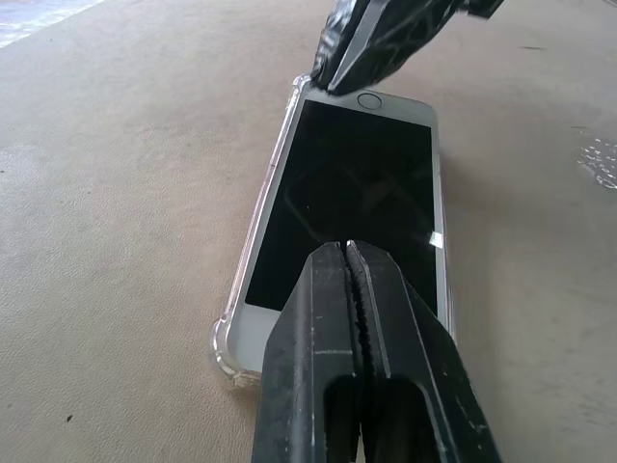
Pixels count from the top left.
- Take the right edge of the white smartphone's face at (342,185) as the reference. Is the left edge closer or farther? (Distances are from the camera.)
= Closer
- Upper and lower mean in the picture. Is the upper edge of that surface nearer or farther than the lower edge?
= Farther
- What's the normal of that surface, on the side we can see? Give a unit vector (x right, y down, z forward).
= (0.19, -0.55, -0.81)
